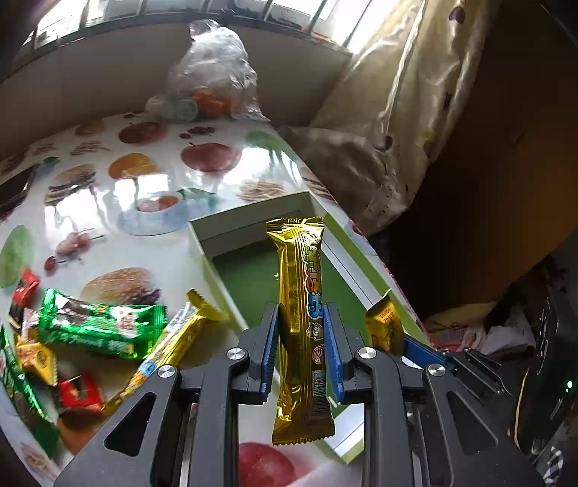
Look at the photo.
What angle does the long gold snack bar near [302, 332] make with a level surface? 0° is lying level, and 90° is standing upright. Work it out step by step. Ends: lower [305, 444]; upper [298, 218]
Axis, upper to lower (right, down, forward): x=0.01, y=0.92, z=-0.40
Up: x=0.30, y=-0.58, z=-0.76
Result: 13 degrees
